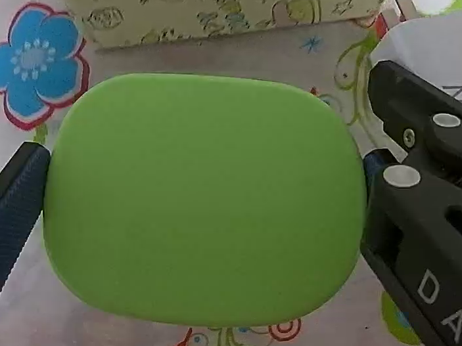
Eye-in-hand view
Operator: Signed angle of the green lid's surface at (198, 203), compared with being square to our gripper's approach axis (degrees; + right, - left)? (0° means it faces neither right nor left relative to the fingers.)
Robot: 0
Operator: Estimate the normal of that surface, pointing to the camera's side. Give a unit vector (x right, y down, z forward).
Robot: (0.08, -0.12, -0.99)
